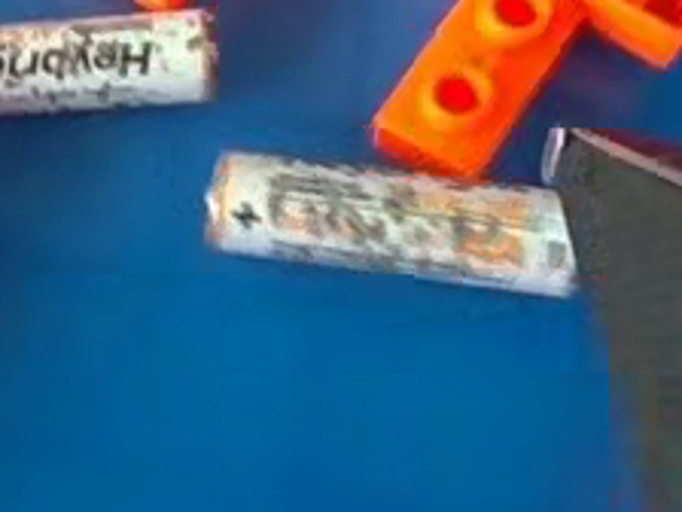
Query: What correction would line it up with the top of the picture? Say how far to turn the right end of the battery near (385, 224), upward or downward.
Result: turn it up by 7 degrees
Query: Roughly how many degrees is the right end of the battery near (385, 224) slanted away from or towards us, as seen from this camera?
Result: 0 degrees
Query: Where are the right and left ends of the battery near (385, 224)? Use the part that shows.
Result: (578, 249) and (207, 201)
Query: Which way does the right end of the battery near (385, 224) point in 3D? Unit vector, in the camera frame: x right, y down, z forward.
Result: (0.99, 0.13, -0.03)
